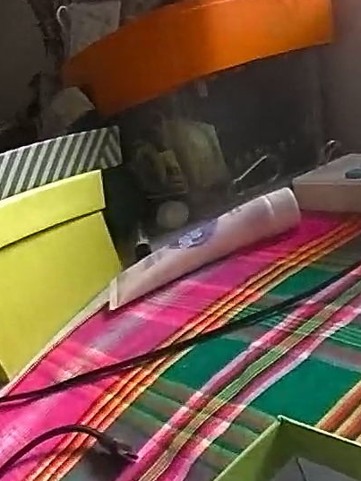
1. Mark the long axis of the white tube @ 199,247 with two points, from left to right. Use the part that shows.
104,301 and 297,201
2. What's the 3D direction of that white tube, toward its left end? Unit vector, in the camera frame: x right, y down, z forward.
(-0.90, 0.43, 0.02)
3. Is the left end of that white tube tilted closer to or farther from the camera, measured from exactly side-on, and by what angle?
0°.
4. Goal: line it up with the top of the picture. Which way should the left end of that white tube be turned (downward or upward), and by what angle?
Turn it 27° up.
